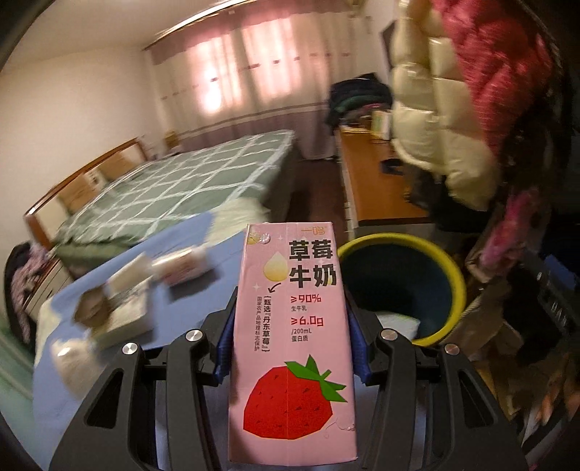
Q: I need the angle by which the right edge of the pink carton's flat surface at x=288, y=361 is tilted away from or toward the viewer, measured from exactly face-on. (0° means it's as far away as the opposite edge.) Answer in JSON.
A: {"direction": "toward", "degrees": 3}
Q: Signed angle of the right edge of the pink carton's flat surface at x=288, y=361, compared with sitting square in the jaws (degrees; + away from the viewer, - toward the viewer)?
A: -4
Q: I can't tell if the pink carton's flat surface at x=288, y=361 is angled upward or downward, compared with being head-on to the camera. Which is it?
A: up
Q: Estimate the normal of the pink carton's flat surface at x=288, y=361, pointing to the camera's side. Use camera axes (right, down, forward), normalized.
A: (-0.05, -0.69, -0.73)
